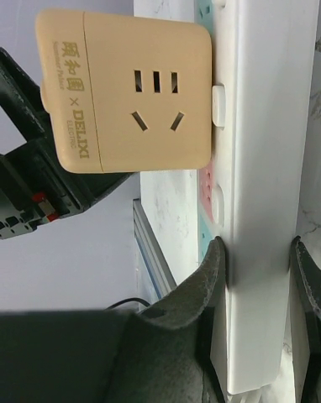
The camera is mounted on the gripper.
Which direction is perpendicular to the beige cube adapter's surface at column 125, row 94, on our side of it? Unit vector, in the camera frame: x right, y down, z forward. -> [0.02, 0.34, -0.94]
